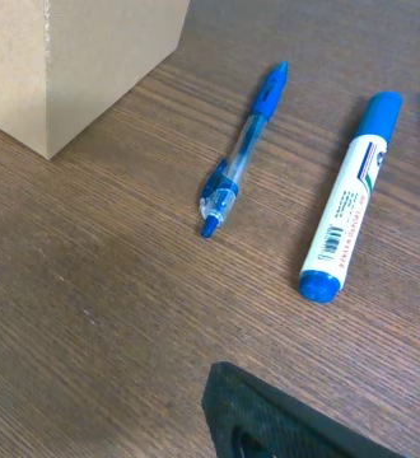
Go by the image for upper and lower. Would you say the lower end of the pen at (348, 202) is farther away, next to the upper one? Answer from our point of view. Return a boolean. False
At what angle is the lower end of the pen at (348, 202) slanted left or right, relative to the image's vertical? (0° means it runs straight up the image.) Left by 20°
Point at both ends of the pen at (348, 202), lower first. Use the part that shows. (312, 300) and (389, 92)
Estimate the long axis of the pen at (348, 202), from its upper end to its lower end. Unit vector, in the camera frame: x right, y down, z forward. [-0.35, 0.72, -0.60]
